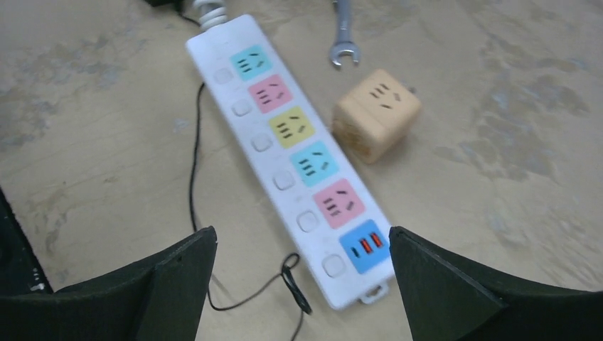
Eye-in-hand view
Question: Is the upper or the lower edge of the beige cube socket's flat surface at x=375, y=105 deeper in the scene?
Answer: upper

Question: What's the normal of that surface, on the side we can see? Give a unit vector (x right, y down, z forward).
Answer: [-0.05, -0.30, -0.95]

